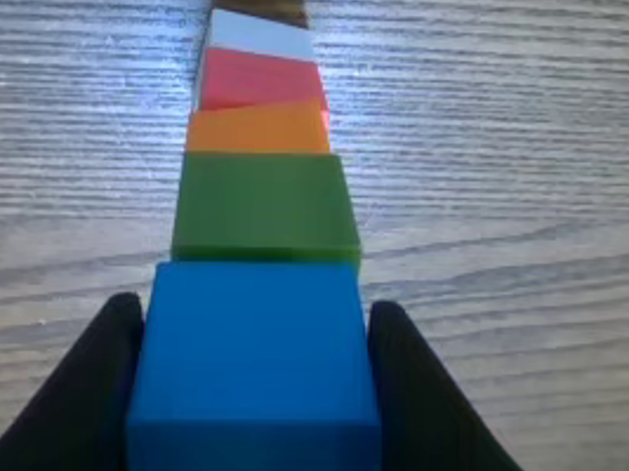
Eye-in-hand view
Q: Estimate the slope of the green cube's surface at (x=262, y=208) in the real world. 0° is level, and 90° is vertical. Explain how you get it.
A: Normal (right, down, forward): [0.05, -0.83, -0.55]
Up: [0.10, 0.56, -0.83]
Result: 90 deg
